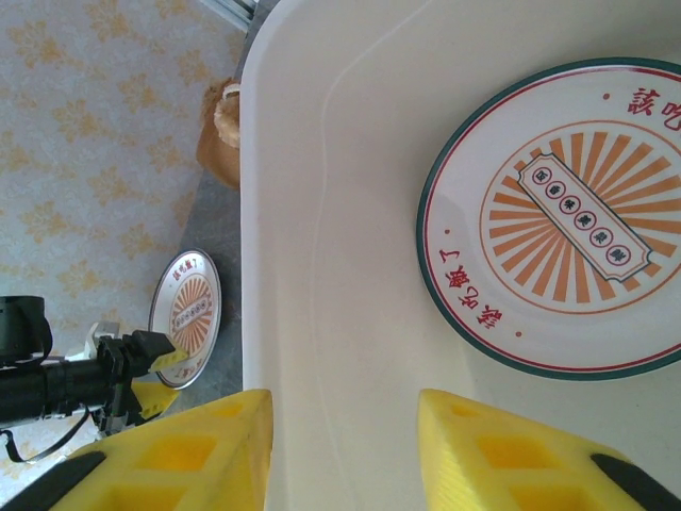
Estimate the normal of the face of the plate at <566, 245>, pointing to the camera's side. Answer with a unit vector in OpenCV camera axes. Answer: (-0.69, -0.16, -0.71)
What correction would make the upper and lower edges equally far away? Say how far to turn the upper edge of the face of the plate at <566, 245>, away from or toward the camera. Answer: turn it 10° toward the camera
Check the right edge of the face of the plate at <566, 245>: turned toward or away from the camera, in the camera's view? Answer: toward
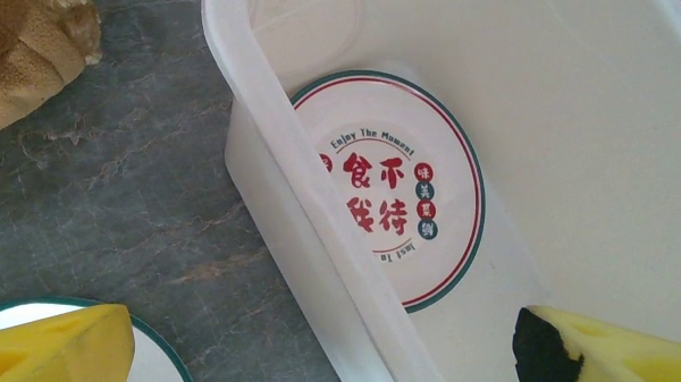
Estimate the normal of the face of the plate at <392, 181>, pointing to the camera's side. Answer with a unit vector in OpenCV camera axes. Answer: (0.35, -0.17, -0.92)
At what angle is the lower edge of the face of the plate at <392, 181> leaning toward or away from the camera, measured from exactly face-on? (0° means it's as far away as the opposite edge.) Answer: 12° toward
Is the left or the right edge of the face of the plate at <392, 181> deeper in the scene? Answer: right
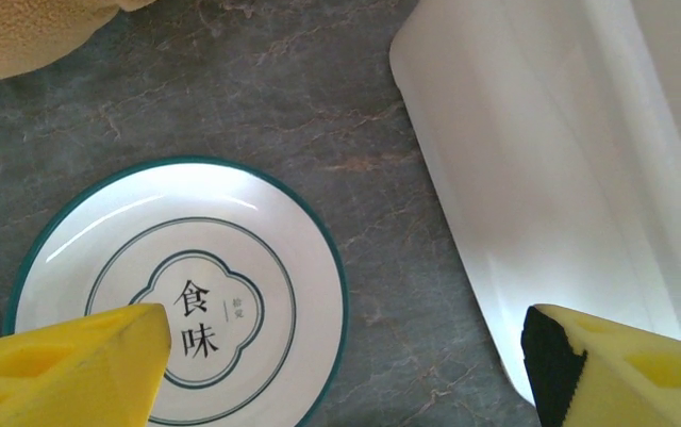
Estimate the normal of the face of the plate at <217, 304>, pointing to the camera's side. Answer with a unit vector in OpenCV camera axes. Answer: (0.24, 0.01, -0.97)
